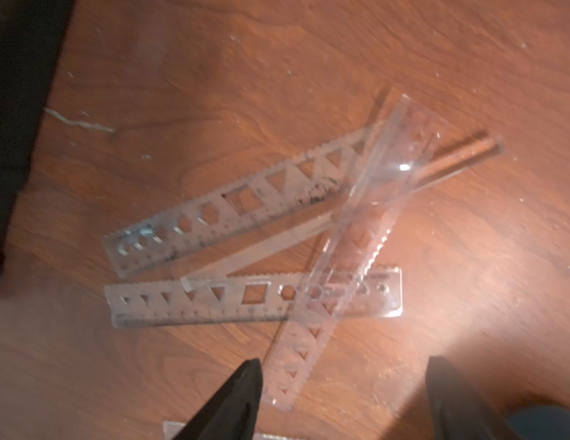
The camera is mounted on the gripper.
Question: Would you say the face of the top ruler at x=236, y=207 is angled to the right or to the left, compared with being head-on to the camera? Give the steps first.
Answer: Normal (right, down, forward): (-0.32, 0.15, -0.94)
Result: to the left

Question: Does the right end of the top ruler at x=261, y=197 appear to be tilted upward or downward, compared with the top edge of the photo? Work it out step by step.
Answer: Ends: right x=375, y=149; left x=110, y=262
Result: upward

